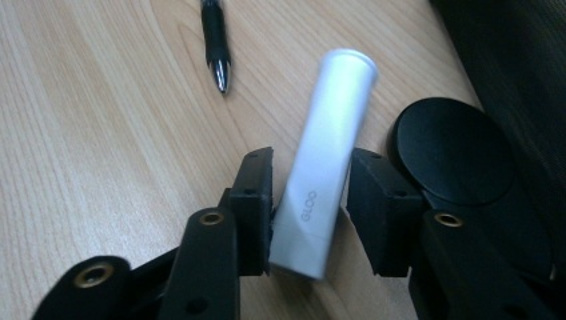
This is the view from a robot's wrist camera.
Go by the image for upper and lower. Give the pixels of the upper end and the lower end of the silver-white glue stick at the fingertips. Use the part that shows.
<357, 50> and <295, 273>
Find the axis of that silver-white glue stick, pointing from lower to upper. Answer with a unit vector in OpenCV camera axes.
(0.30, -0.91, 0.30)
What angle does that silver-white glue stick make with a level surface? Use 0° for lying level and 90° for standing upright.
9°.
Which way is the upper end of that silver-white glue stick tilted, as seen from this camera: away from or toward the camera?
Away from the camera.
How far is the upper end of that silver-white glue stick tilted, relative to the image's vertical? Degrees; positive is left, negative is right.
-16
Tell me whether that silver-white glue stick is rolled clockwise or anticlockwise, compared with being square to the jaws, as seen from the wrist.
Clockwise.
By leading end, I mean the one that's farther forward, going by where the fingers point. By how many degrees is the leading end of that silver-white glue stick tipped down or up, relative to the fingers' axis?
Up by 54°.
